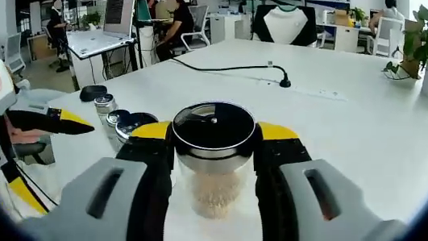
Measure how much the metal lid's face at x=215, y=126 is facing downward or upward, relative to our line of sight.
up by 49°
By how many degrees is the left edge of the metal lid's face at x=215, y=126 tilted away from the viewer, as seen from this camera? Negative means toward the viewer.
0
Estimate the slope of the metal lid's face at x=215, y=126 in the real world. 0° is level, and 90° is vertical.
2°
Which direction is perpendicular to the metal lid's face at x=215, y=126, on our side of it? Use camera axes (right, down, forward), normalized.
x=0.00, y=-0.78, z=-0.62
